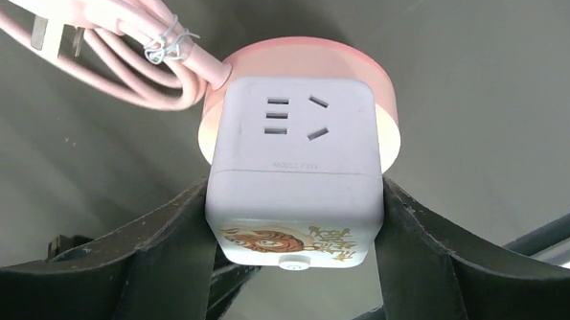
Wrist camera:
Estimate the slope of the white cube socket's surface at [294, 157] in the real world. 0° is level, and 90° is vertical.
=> 57 degrees
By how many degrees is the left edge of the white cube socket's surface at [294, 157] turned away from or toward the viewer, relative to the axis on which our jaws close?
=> 1 degree toward
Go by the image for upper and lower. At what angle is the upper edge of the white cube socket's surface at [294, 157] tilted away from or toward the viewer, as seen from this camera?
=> 30 degrees away
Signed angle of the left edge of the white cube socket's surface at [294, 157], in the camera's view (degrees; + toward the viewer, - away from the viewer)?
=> 0
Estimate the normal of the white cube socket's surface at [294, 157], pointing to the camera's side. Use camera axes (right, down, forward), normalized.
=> x=-0.02, y=-0.49, z=-0.87
